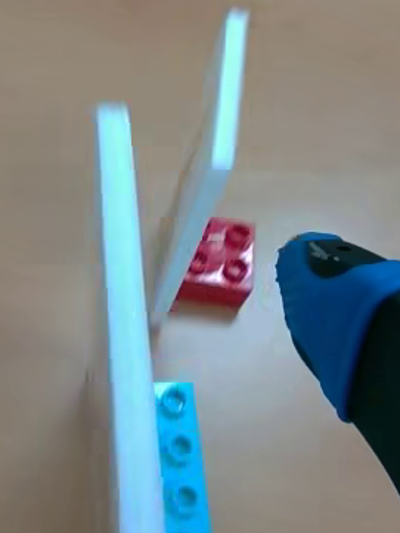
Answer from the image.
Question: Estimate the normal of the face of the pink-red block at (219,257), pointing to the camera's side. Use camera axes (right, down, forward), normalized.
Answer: (0.12, -0.51, -0.85)

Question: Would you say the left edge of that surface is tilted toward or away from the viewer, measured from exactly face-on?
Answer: Toward the viewer

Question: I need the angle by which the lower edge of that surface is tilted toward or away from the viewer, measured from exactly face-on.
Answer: 32 degrees toward the viewer

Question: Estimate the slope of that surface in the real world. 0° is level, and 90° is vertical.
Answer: 4 degrees

